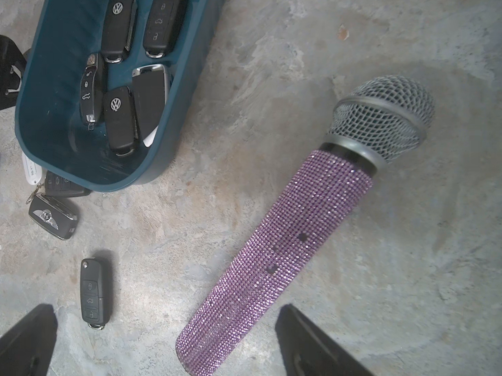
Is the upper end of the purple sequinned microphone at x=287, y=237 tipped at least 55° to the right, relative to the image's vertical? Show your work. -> Ends: upper x=414, y=80; lower x=182, y=365
Result: no
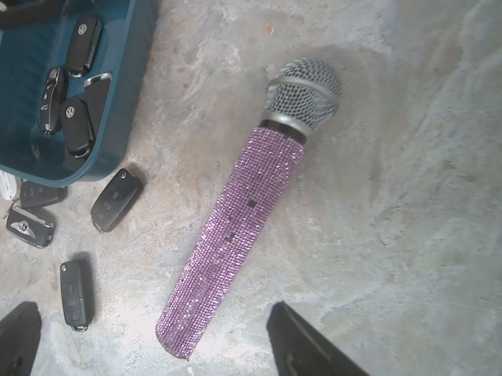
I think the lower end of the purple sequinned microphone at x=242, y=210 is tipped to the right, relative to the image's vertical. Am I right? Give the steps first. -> Ends: lower x=168, y=352; upper x=321, y=60
Result: no
